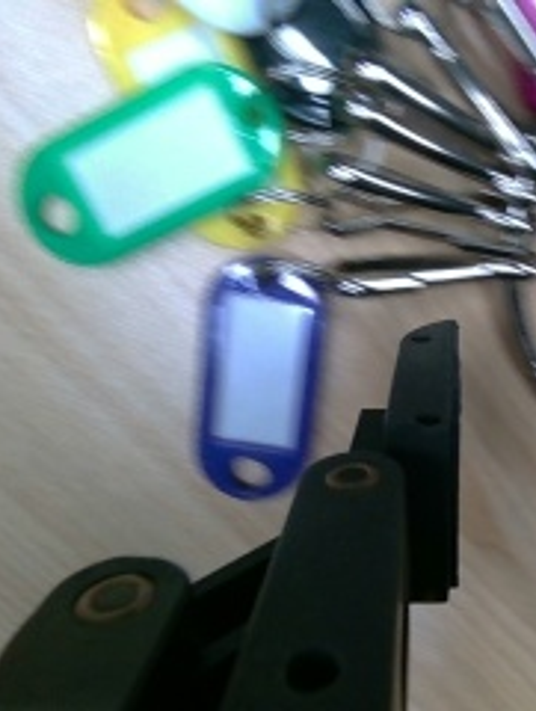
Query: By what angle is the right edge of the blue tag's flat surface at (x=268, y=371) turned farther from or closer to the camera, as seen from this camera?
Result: 9° closer
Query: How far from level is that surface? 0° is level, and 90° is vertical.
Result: 3°
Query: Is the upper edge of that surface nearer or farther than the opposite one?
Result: nearer
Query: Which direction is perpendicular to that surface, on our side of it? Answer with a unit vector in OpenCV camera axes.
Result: (-0.15, 0.31, -0.94)
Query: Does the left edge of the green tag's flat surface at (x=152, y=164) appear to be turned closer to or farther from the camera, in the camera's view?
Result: farther
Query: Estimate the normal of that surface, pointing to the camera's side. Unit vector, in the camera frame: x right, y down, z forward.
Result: (-0.20, 0.27, -0.94)
